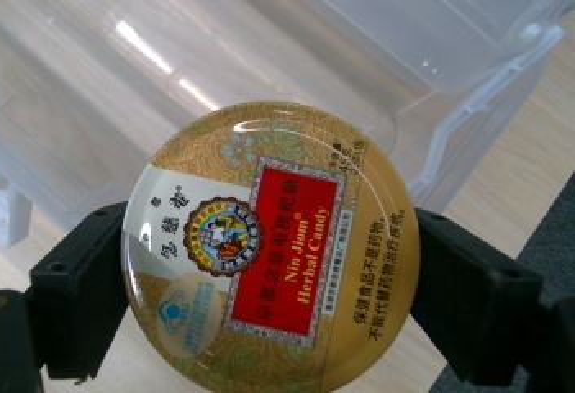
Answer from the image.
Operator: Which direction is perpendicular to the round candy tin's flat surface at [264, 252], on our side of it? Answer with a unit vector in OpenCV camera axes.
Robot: [0.15, -0.07, -0.99]
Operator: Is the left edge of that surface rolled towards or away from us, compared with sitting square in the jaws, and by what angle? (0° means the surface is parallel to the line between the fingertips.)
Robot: Away by 1 degree
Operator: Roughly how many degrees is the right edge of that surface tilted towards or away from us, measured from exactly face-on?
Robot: Away by 5 degrees
